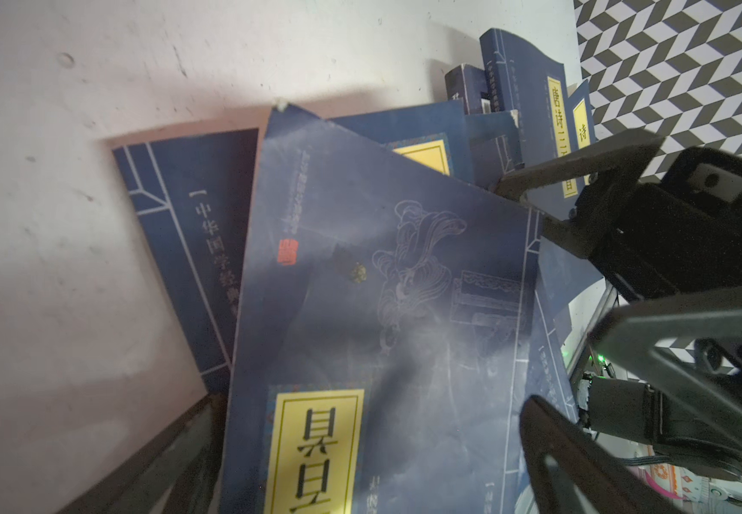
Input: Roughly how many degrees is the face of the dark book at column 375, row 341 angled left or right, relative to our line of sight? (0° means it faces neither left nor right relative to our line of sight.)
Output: 32° right.
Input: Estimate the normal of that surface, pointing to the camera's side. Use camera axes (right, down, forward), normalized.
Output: x=0.51, y=-0.02, z=-0.86
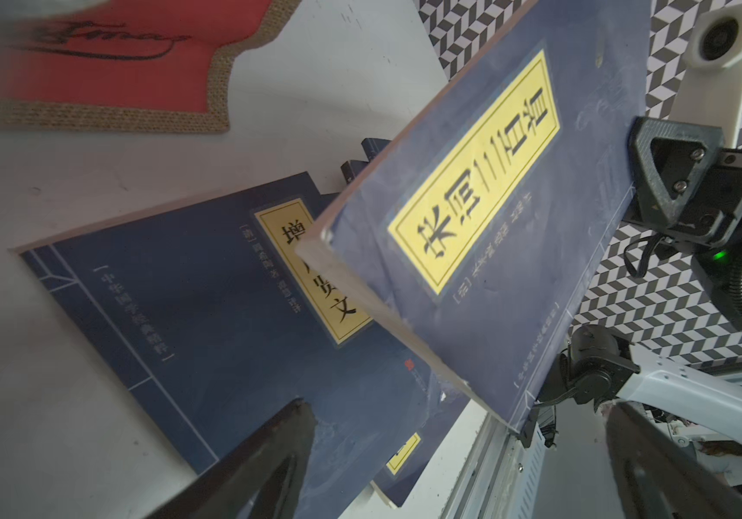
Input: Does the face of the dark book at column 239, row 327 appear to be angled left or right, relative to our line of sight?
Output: Right.
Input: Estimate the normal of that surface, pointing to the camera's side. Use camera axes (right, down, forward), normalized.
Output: x=0.50, y=-0.30, z=-0.81
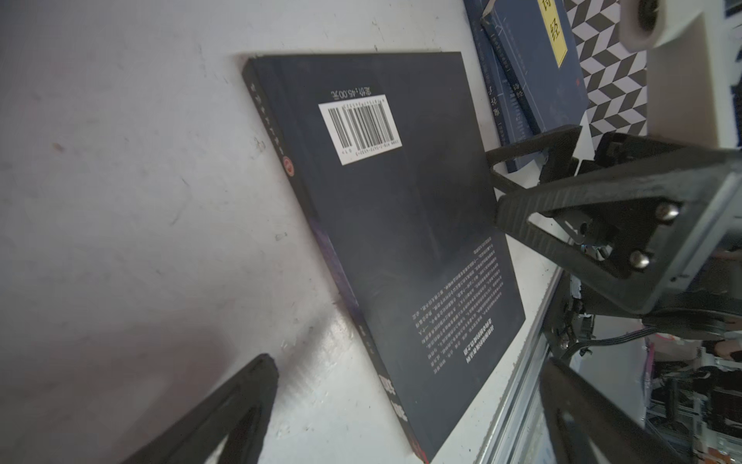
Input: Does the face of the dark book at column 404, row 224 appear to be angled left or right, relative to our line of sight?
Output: Right.
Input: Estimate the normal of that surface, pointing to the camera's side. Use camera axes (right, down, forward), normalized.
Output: x=0.56, y=-0.08, z=-0.83
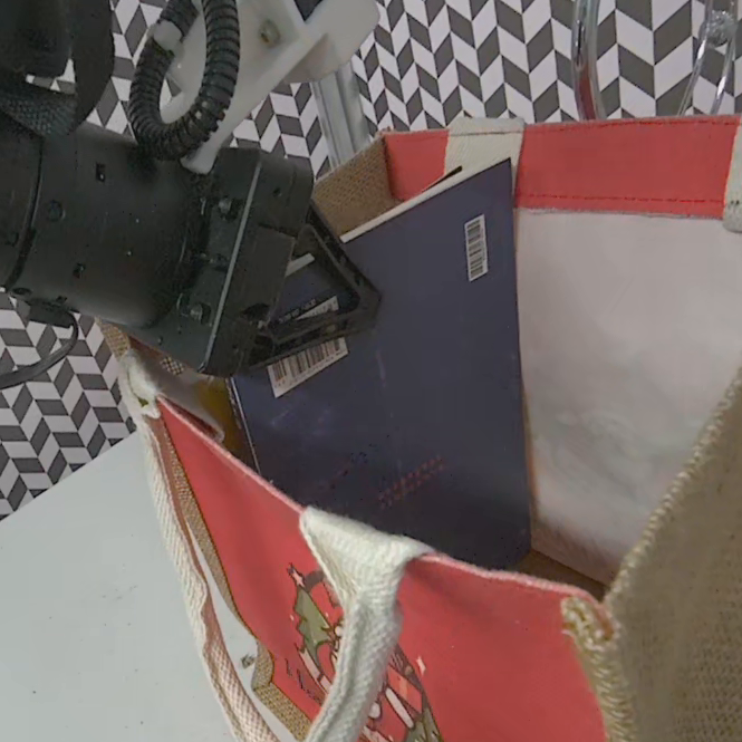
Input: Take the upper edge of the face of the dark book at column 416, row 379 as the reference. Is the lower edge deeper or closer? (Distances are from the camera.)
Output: Deeper.
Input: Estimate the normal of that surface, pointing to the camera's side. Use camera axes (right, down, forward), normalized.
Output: x=0.64, y=0.28, z=-0.72
